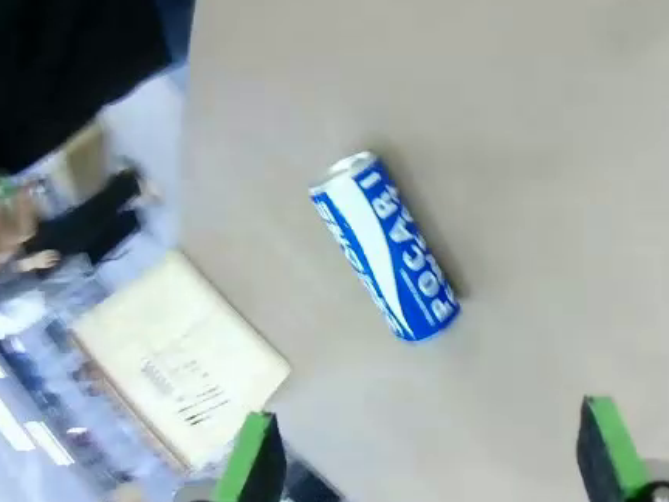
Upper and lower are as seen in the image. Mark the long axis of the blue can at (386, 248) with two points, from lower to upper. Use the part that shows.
(436, 333) and (335, 163)
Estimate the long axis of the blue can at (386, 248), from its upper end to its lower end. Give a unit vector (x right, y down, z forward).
[0.51, 0.81, 0.30]
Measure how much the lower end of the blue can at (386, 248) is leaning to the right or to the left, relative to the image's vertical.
31° right.
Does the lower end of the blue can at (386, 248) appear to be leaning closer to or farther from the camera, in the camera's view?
Farther.
